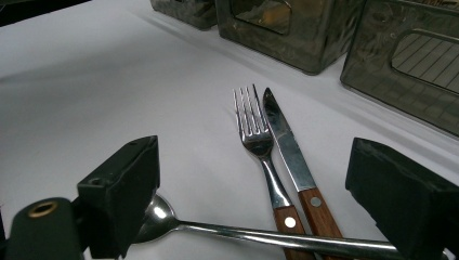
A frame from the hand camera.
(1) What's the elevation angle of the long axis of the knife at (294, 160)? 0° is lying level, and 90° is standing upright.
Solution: 3 degrees
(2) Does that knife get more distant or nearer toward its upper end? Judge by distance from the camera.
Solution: more distant
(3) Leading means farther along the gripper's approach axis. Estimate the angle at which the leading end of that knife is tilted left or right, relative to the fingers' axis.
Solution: left by 10 degrees
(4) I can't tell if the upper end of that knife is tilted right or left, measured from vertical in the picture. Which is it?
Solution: left
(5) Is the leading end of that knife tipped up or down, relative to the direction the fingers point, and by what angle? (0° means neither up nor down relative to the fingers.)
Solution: up by 26 degrees
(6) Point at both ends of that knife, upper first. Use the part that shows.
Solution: (262, 90) and (330, 240)
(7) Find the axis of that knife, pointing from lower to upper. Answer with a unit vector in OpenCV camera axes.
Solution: x=-0.15, y=-0.68, z=0.72
